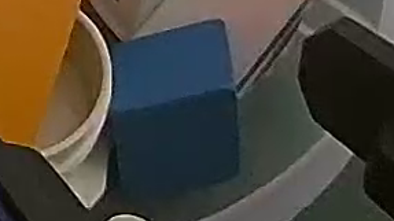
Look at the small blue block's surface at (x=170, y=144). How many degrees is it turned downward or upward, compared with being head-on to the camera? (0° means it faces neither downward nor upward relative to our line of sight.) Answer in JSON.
{"direction": "down", "degrees": 41}
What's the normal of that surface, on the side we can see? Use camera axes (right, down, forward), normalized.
x=0.10, y=0.63, z=-0.77
